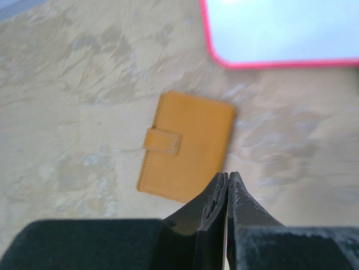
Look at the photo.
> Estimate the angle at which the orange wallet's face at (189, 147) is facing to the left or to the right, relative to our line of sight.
19° left
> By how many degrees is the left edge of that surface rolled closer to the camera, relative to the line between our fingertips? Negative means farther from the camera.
-8
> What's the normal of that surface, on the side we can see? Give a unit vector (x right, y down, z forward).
x=-0.37, y=-0.12, z=-0.92
